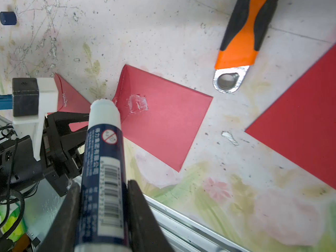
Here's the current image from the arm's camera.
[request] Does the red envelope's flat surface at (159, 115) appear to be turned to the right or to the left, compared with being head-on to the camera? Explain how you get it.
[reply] Normal (right, down, forward): x=-0.32, y=0.45, z=-0.83
Result: To the left
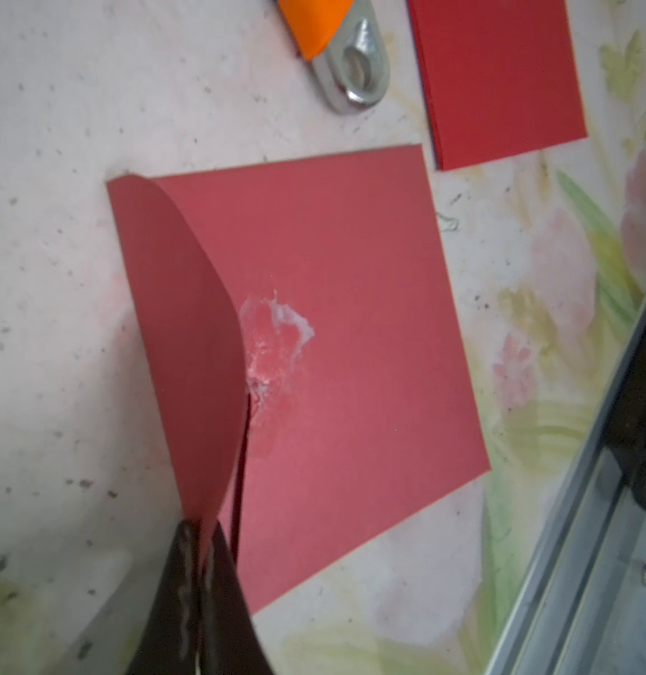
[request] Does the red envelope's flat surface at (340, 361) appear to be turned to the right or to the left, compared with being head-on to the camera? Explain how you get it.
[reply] Normal (right, down, forward): x=0.68, y=0.02, z=-0.74
Result: To the right
